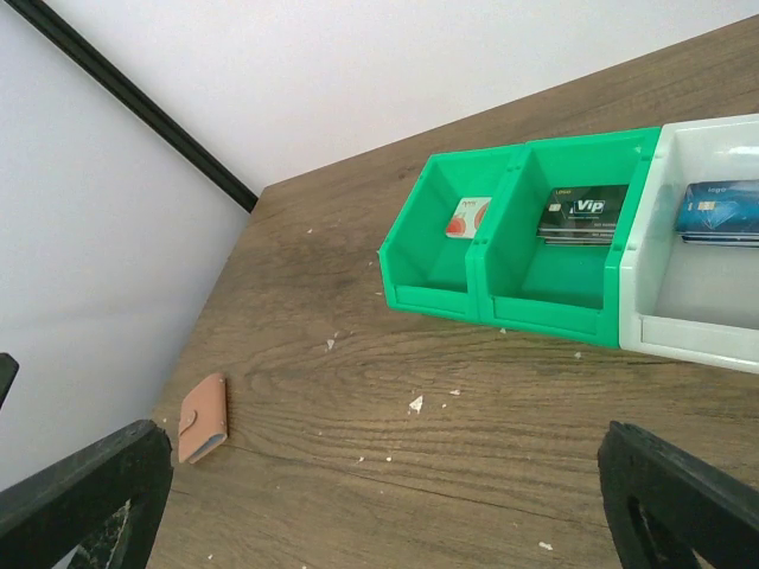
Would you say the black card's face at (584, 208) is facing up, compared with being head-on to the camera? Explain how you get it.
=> Normal (right, down, forward): x=-0.55, y=-0.50, z=-0.67
Result: yep
